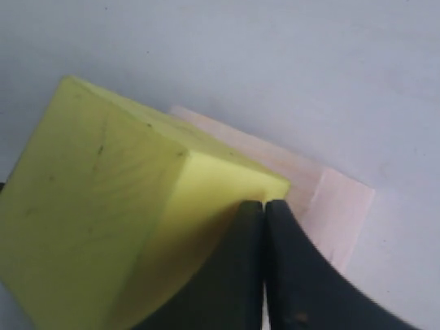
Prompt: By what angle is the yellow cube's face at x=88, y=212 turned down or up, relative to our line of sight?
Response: up by 9°

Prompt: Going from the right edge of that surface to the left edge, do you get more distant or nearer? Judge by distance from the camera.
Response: more distant

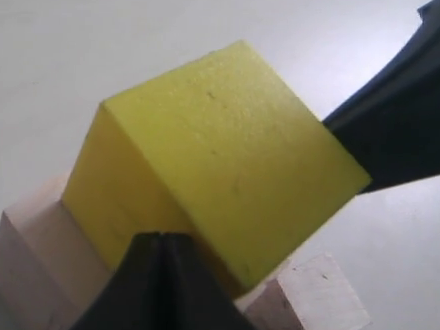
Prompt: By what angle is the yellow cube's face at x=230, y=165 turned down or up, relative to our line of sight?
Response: up by 29°

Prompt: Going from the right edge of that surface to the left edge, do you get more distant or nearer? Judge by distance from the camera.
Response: nearer

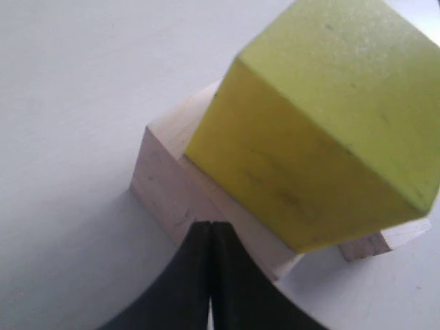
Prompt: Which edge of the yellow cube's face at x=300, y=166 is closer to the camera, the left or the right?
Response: right

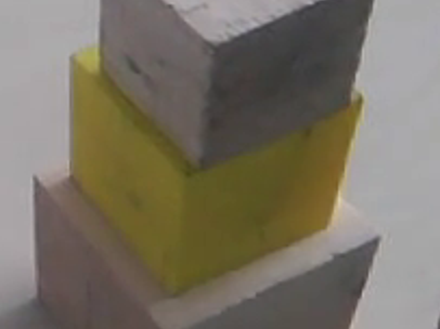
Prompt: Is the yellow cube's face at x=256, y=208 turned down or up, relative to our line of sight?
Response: down

